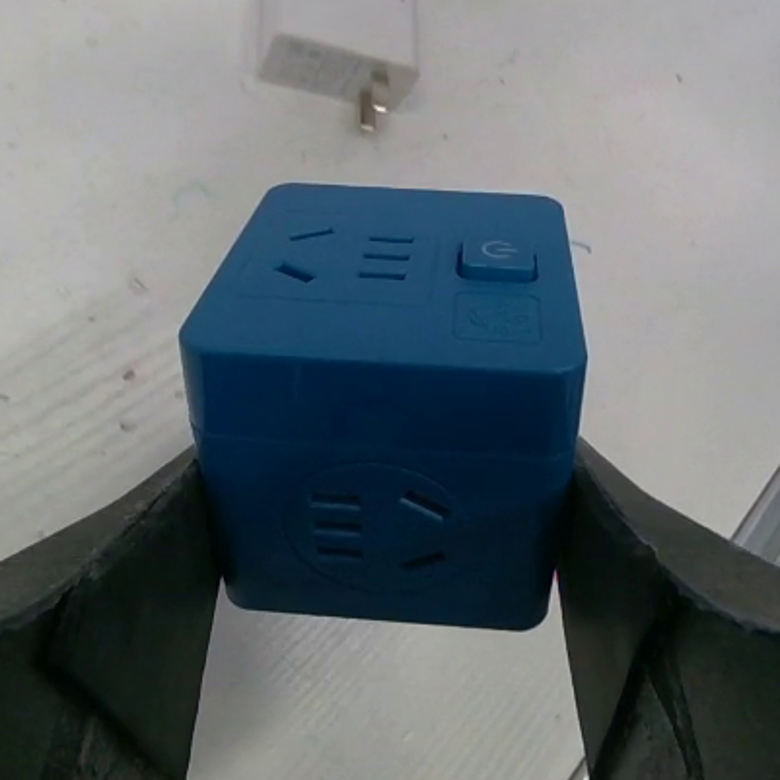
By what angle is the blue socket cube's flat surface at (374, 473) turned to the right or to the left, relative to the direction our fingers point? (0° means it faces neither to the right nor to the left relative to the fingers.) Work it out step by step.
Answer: Normal (right, down, forward): x=-0.12, y=0.58, z=-0.81
Fingers: x=0.03, y=-0.80, z=0.59
Result: 5° left
